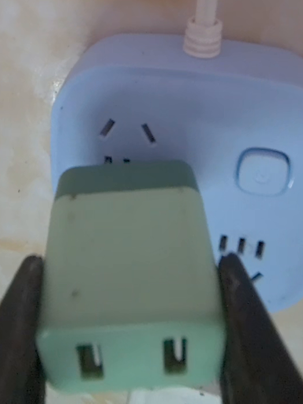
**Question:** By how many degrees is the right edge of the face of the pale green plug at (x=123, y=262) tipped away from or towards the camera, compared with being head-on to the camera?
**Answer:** 7 deg towards

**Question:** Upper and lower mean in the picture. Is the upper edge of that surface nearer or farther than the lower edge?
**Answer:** Farther

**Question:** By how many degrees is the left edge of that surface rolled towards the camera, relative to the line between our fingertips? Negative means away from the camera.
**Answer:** -5

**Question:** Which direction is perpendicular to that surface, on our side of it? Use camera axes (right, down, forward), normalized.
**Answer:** (-0.05, -0.66, -0.75)

